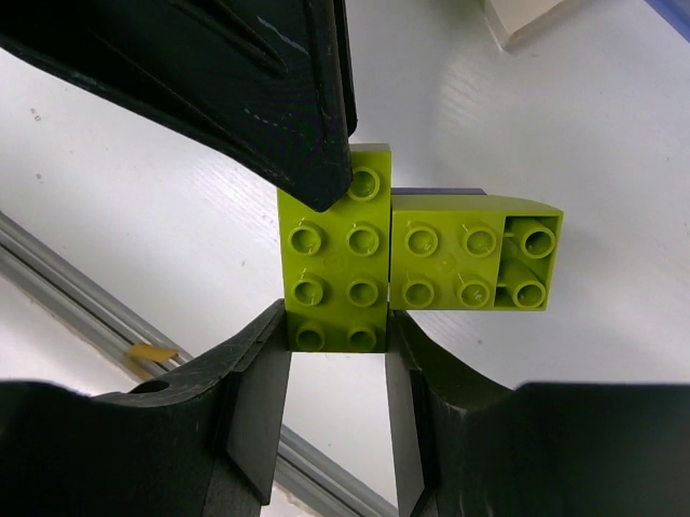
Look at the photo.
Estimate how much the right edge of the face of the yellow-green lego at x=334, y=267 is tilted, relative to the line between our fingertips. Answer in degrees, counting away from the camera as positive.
-1
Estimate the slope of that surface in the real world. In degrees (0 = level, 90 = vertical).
14 deg
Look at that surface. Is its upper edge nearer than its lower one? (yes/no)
Yes
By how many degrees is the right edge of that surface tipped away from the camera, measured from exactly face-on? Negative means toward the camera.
-4
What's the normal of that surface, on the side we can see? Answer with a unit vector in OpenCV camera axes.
(-0.04, 0.34, -0.94)
